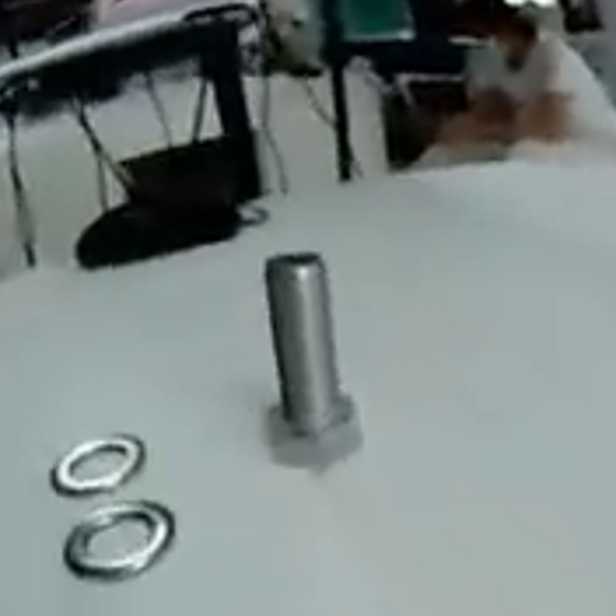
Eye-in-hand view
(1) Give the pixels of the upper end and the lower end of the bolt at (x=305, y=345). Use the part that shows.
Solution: (x=292, y=252) and (x=318, y=439)
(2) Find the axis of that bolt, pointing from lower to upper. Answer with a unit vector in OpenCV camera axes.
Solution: [-0.12, -0.94, -0.33]
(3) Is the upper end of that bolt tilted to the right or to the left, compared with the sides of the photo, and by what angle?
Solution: left by 8 degrees
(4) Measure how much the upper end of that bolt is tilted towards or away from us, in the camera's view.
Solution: towards by 22 degrees
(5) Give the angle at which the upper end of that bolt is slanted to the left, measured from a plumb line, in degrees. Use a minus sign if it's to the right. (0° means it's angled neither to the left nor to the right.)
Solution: 1
